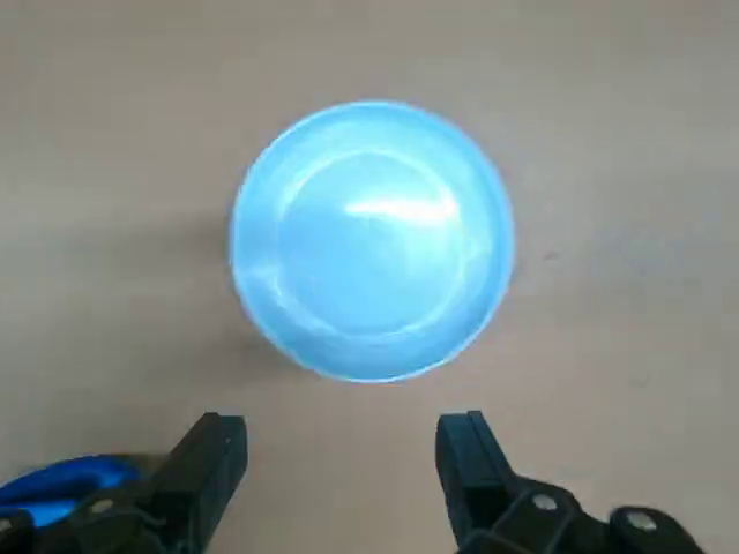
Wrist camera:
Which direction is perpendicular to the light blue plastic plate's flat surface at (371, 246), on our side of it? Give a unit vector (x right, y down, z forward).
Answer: [0.07, 0.13, -0.99]
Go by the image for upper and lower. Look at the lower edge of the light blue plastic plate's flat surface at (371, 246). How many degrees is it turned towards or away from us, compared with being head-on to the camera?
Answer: Away by 4°.
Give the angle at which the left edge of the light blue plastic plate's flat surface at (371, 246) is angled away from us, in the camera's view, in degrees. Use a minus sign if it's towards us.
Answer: -4
